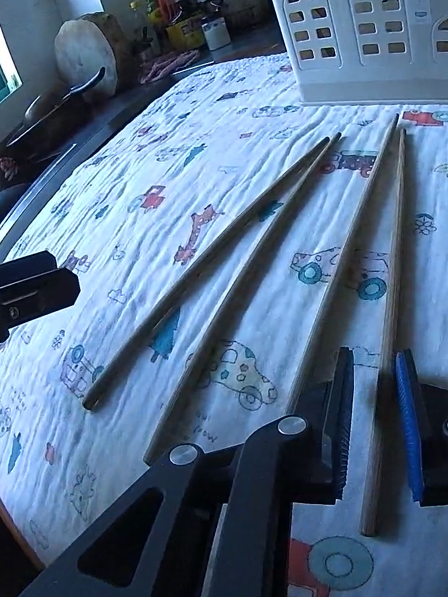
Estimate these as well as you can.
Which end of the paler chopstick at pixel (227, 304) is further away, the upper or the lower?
Upper.
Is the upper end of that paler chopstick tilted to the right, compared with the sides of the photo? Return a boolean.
True
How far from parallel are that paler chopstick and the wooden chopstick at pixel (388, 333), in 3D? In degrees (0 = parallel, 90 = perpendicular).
12°.
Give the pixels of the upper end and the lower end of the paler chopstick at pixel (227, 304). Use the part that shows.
(326, 153) and (146, 463)
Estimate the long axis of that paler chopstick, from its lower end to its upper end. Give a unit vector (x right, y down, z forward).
(0.50, -0.80, 0.34)
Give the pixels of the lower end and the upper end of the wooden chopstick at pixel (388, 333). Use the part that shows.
(367, 536) and (404, 128)
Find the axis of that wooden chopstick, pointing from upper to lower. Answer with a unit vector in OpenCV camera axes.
(-0.32, 0.84, -0.44)
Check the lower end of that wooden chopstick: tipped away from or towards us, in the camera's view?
Towards.
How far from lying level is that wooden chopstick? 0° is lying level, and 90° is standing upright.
2°.
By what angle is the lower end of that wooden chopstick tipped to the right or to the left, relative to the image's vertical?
Left by 5°.
